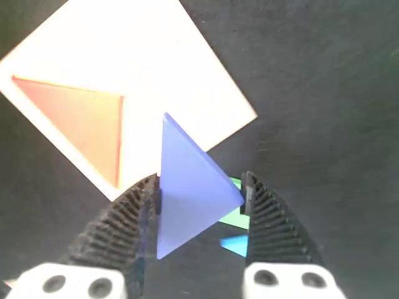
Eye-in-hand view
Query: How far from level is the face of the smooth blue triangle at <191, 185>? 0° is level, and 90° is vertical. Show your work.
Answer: Normal (right, down, forward): (-0.09, 0.31, -0.95)
Up: (0.06, 0.38, -0.92)
Result: 10 deg
